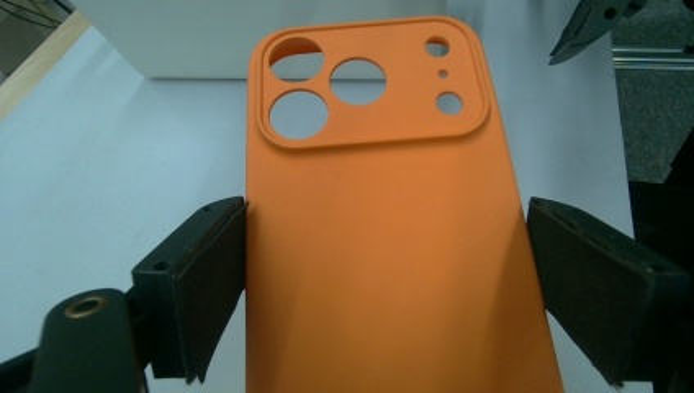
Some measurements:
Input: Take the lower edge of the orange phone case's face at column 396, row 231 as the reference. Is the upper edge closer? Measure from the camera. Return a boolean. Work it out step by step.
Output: Normal (right, down, forward): (-0.02, -0.30, -0.95)
Result: false
